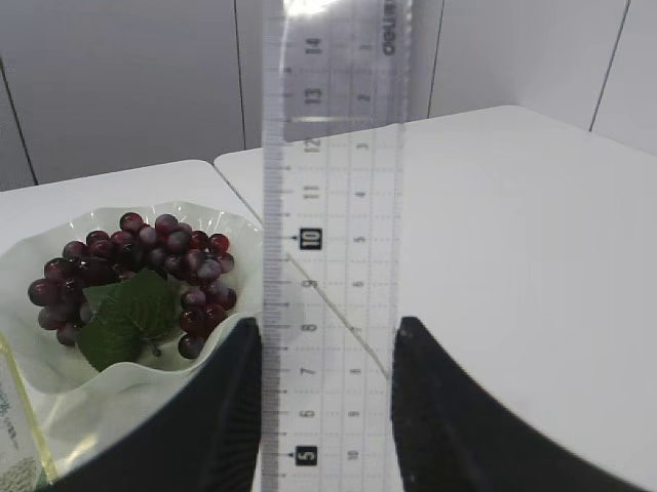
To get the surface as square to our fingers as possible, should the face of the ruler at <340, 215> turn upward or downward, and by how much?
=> Turn it 18° down
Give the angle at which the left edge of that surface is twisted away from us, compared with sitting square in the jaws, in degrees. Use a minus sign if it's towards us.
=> 1
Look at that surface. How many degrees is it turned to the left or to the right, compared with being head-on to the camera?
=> 2° right
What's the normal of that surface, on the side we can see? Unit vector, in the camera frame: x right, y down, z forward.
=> [0.01, 0.15, -0.99]
